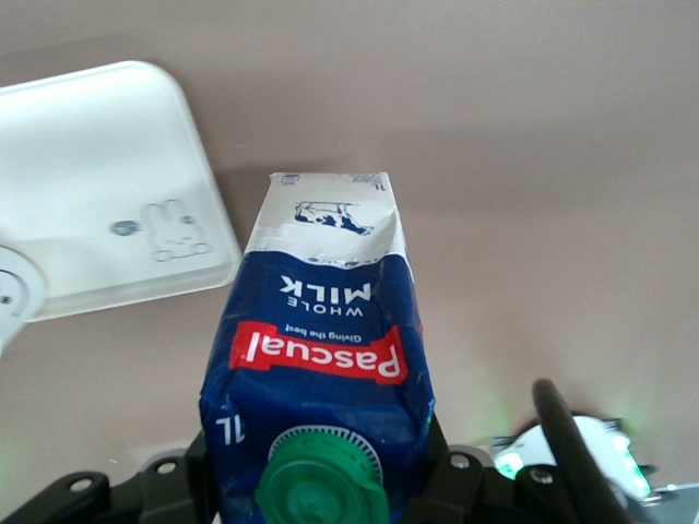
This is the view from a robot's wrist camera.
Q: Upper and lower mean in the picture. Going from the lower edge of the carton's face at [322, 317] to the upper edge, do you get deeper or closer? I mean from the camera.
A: Deeper
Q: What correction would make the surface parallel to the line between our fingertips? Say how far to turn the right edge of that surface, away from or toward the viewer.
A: Turn it toward the viewer by 7°
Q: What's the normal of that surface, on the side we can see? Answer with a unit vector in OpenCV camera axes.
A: (0.11, -0.83, -0.54)
